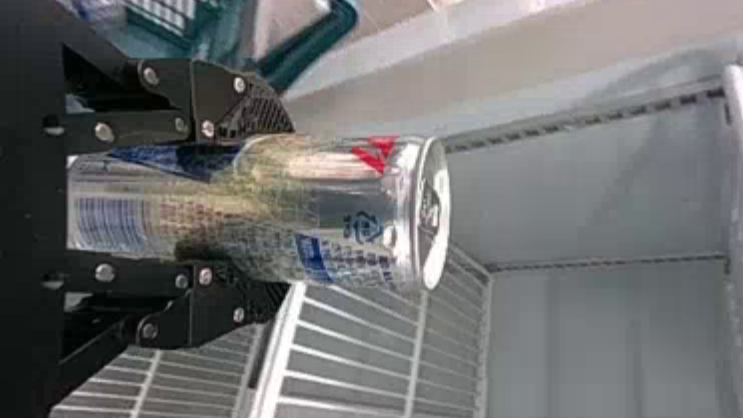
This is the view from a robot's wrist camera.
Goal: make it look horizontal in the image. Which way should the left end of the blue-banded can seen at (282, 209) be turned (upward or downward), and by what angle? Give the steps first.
Ends: left (67, 192); right (449, 222)
Result: turn it down by 4 degrees
